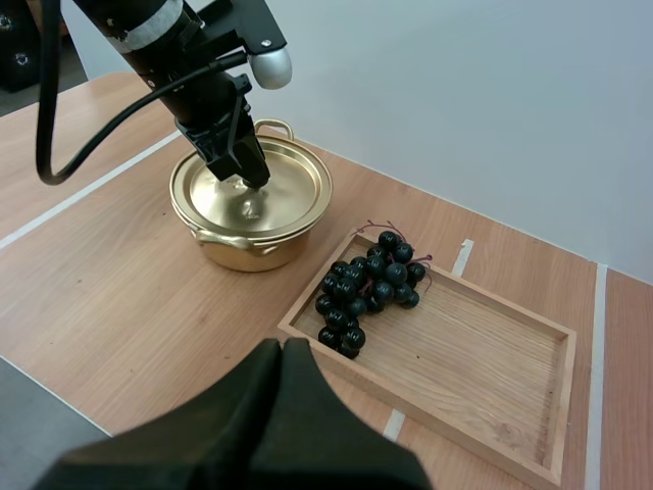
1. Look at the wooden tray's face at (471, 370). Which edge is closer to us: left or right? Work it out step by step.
Normal (right, down, forward): (0.10, -0.67, -0.74)
Result: Left
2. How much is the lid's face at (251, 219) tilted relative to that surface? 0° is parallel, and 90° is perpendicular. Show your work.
Normal (right, down, forward): (0.12, -0.68, -0.73)
Other normal: (0.10, -0.67, -0.74)
Result: 2 degrees
